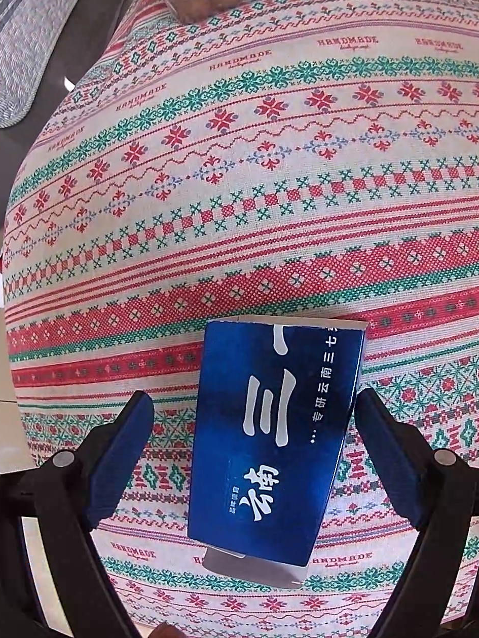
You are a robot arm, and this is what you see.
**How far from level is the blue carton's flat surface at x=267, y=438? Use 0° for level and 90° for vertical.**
7 degrees.

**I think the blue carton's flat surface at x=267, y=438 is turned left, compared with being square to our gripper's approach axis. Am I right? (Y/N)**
Y

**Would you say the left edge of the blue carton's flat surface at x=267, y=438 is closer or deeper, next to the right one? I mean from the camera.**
Deeper.

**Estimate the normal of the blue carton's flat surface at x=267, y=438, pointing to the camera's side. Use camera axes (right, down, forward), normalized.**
[-0.31, -0.08, -0.95]

